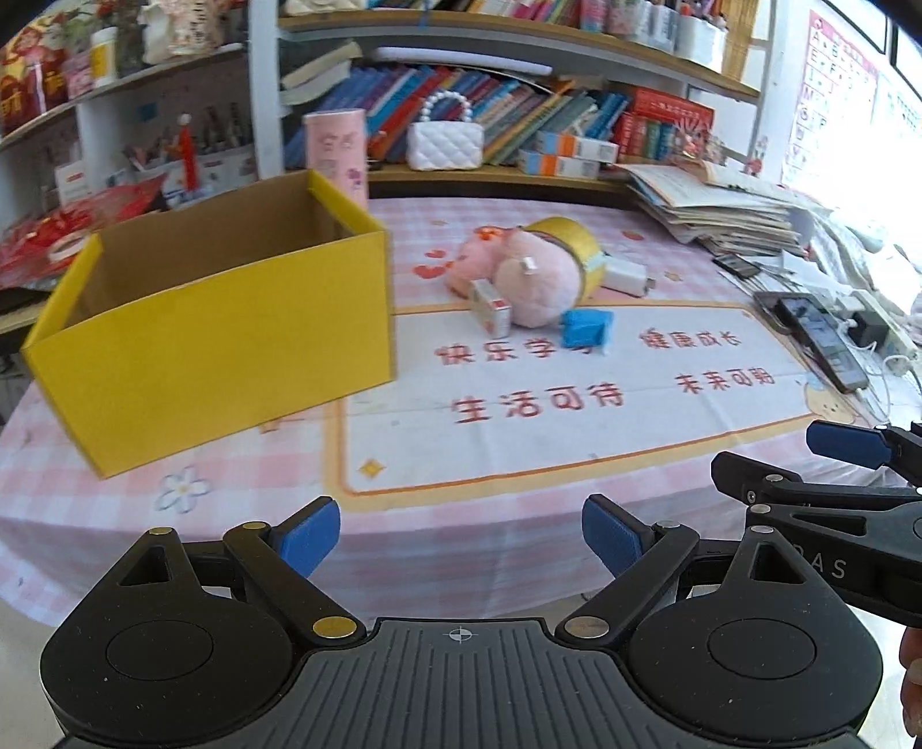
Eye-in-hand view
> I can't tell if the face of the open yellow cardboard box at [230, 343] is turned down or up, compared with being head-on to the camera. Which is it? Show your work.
Normal (right, down, forward): [0.49, 0.59, -0.64]
Result: Down.
